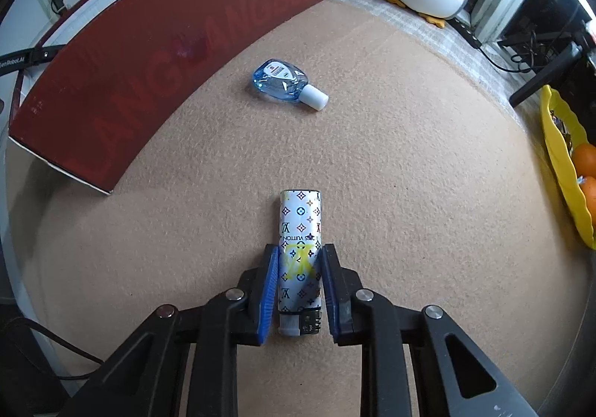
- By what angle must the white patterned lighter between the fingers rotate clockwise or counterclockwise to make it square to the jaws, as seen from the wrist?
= Turn it 1° counterclockwise
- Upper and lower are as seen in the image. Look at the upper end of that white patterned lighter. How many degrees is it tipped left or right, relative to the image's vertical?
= 1° right
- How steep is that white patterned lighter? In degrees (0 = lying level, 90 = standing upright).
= 2°
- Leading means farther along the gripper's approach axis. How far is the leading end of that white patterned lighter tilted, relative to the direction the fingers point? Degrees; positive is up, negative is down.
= 60
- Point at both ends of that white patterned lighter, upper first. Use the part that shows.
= <300, 189> and <298, 335>
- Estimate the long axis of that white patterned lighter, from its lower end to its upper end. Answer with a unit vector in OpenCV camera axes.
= [0.02, -0.98, 0.19]
